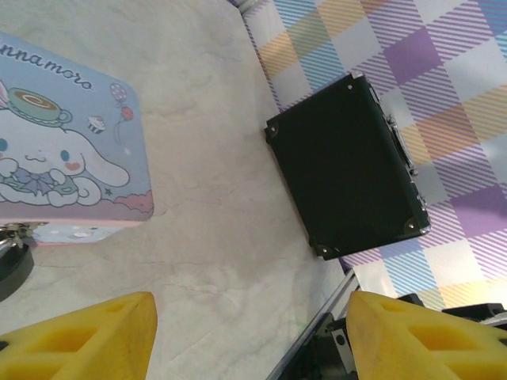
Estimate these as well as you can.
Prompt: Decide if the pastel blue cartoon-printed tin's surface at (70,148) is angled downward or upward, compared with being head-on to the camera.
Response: Up

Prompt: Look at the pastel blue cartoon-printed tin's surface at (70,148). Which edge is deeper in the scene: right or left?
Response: Right

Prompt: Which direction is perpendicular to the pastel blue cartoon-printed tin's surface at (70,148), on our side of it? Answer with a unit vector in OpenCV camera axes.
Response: [0.78, -0.35, -0.52]

